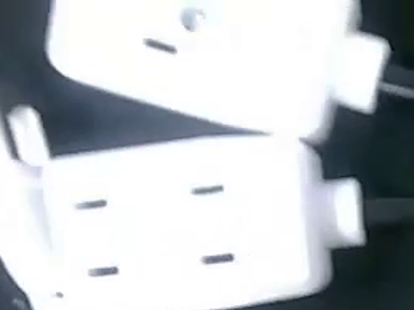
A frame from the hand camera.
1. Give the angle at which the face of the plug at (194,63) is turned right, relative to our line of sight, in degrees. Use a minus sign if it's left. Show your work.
Normal (right, down, forward): x=-0.28, y=0.02, z=-0.96
Result: -17
